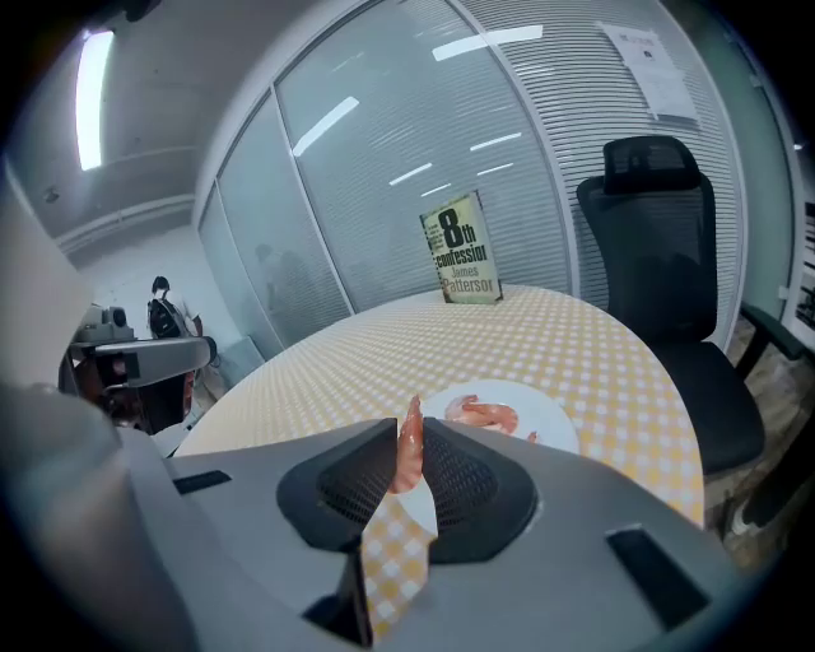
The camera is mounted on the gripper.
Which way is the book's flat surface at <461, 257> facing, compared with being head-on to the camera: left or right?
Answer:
Left
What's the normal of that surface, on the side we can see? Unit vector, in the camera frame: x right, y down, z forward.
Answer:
(-0.79, 0.44, -0.44)
